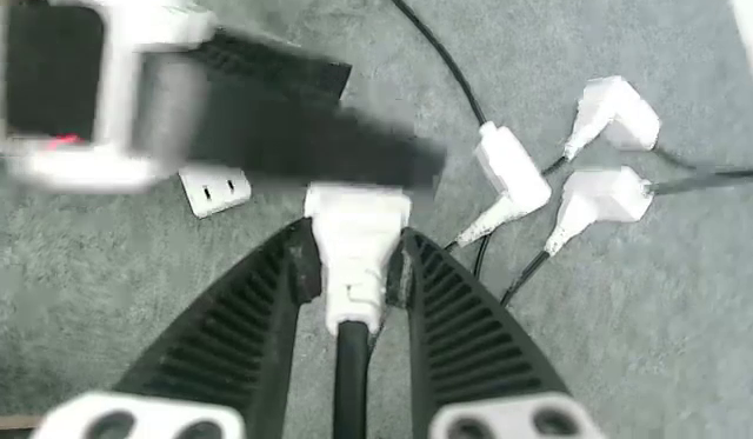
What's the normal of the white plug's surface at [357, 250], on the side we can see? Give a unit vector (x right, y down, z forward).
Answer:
x=0.12, y=-0.56, z=-0.82
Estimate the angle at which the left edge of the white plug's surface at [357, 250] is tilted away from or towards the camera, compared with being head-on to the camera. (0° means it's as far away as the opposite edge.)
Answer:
Towards by 6 degrees.
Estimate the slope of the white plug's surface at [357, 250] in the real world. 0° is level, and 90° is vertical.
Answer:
38 degrees.
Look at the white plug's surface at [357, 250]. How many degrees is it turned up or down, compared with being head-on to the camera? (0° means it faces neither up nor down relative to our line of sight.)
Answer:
Up by 31 degrees.
